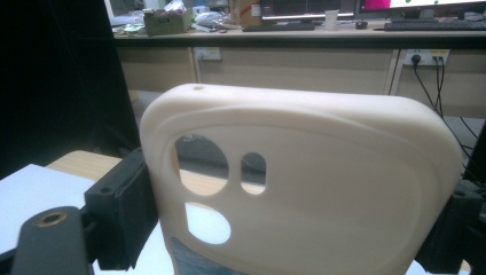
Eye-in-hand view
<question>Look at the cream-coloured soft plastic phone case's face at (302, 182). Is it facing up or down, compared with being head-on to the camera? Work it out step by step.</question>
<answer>Normal (right, down, forward): x=-0.25, y=0.36, z=-0.90
Result: Down</answer>
